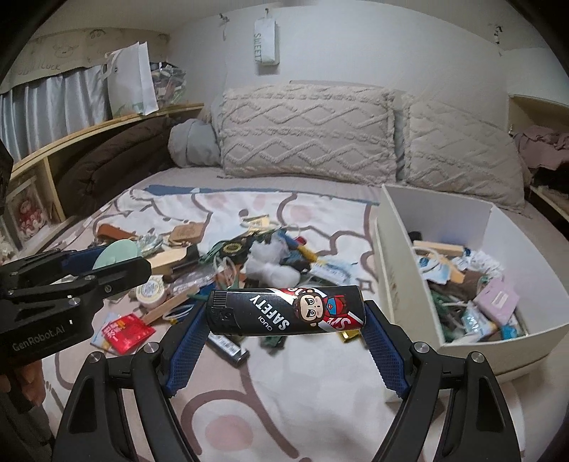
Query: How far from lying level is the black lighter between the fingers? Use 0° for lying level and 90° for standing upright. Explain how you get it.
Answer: Ends: left (206, 312); right (364, 306)
Axis, right to left (right, down, forward): (-1.00, 0.03, -0.02)
Up: (-0.02, -0.86, -0.50)
Result: 0 degrees
